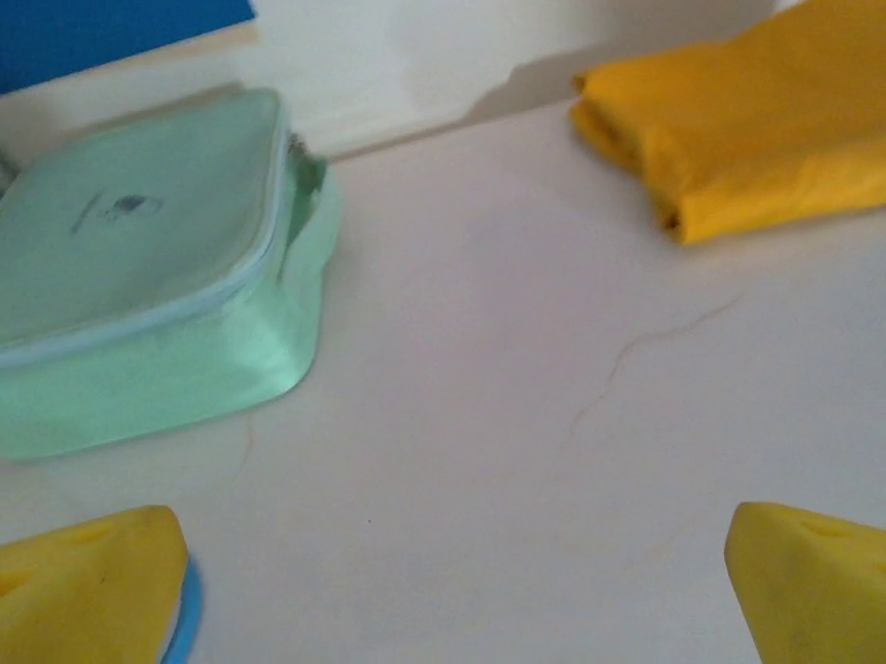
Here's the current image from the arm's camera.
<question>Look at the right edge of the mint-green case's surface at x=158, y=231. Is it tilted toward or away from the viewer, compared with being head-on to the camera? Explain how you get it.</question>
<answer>Normal (right, down, forward): (-0.21, -0.66, -0.72)
Result: Toward.</answer>
